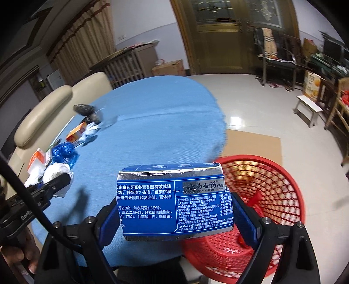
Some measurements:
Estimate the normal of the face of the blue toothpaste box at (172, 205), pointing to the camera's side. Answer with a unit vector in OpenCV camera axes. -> [0.08, -0.42, -0.90]
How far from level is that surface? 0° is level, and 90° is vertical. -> 29 degrees.
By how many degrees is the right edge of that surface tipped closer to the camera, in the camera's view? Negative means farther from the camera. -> -4
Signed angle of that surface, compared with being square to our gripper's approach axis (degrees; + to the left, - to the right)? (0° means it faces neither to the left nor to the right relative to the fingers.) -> -6
